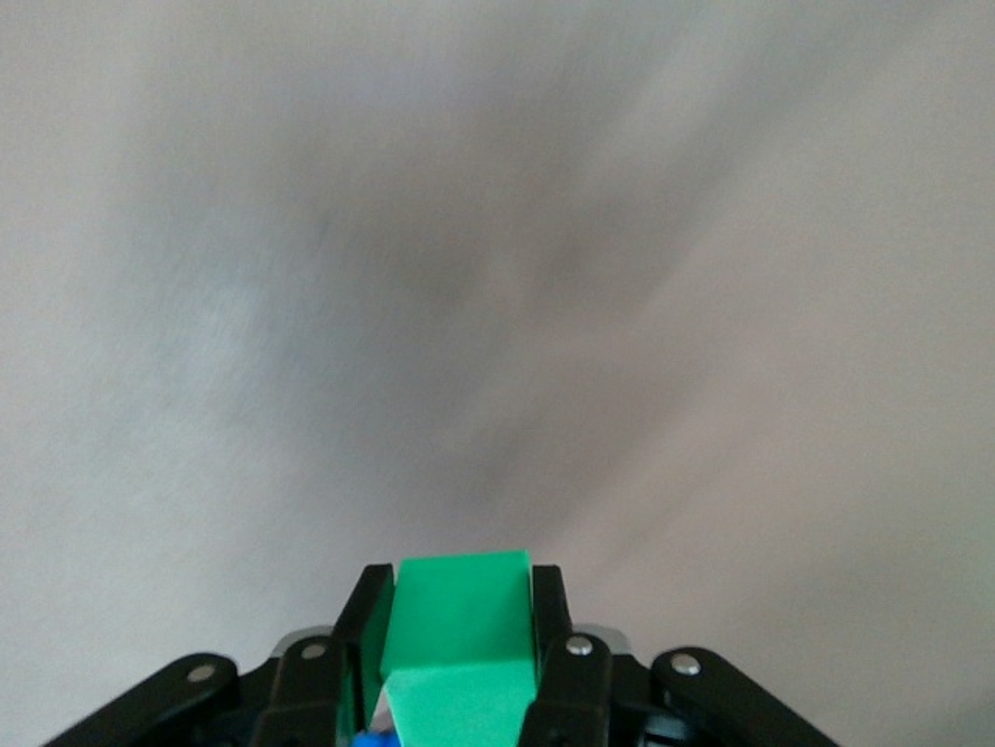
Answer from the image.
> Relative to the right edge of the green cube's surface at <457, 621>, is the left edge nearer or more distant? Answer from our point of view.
More distant.
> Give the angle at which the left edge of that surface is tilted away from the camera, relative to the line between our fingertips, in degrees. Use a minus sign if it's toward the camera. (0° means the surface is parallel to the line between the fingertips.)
4
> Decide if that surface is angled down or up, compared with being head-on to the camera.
Up.
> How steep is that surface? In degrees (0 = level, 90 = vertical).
84°.
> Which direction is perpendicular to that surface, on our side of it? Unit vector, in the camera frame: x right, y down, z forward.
[-0.08, -0.88, -0.46]
